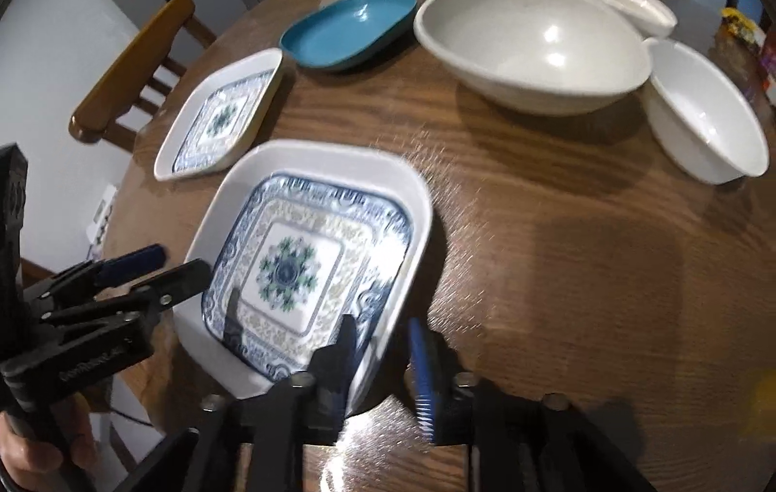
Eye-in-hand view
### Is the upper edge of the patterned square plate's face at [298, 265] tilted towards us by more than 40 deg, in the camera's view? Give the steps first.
Normal (right, down, forward): [-0.26, -0.32, -0.91]
Result: No.

